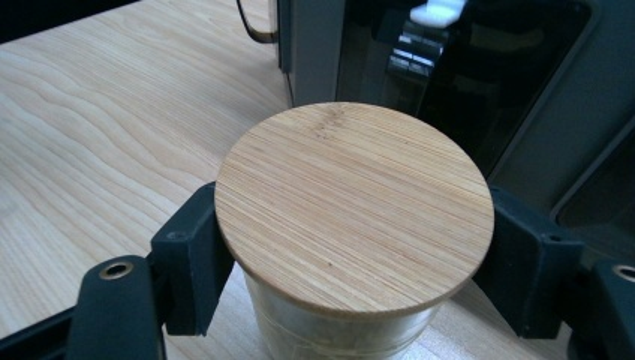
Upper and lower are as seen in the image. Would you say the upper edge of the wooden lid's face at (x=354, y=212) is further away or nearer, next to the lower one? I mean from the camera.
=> Further away
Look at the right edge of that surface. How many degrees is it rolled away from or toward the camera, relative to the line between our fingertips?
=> Away by 1°
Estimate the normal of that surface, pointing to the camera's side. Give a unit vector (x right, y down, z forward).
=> (0.02, -0.66, -0.75)
